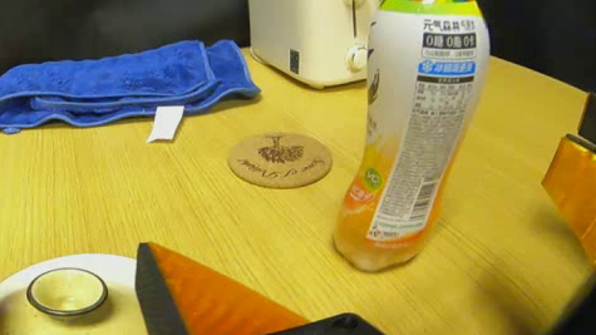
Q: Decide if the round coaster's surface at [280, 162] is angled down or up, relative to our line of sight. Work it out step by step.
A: Normal (right, down, forward): x=0.08, y=-0.86, z=-0.51
Result: Up
